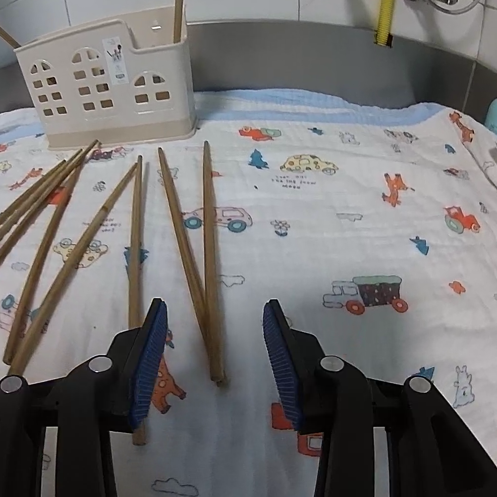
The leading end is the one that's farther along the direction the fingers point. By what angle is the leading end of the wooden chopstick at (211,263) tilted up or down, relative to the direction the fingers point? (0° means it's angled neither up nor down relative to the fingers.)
31° up.
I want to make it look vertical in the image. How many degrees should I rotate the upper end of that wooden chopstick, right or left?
Turn it 2° right.
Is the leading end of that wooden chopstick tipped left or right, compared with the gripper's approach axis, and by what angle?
2° left.
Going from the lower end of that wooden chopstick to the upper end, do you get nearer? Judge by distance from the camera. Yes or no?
No.
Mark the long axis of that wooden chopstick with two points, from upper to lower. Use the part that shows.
(206,140) and (216,385)
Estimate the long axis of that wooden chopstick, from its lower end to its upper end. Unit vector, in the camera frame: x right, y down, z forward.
(-0.12, -0.76, 0.64)
